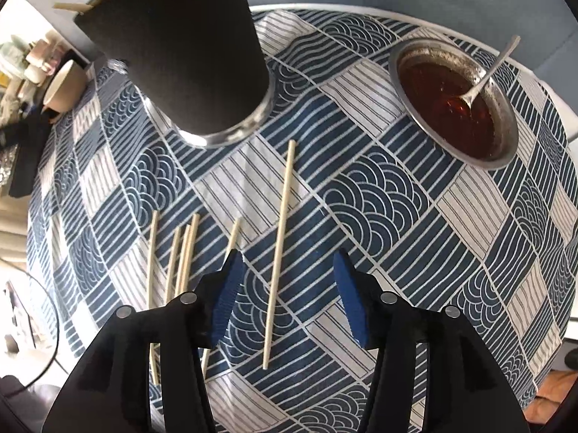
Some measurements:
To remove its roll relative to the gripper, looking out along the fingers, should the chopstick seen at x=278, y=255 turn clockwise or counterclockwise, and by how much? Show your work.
Ends: upper x=292, y=139; lower x=263, y=369
Axis, lower to upper (right, down, forward): [0.12, -0.99, 0.12]
Fingers: [-0.02, -0.33, 0.94]
Result: Turn it 8° counterclockwise
